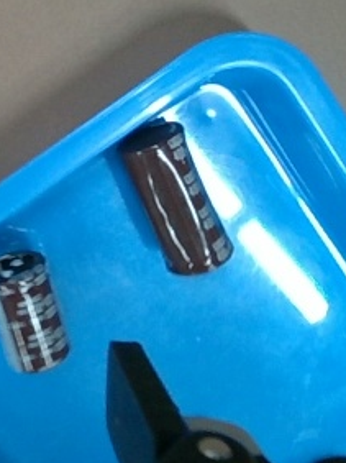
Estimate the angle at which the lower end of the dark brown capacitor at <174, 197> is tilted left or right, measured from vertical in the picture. 23 degrees right
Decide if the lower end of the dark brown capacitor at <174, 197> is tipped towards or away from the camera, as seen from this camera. Away from the camera
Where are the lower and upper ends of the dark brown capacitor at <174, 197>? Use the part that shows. <205, 271> and <144, 126>
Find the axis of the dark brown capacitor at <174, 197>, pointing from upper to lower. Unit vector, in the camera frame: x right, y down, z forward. (0.32, 0.82, 0.47)
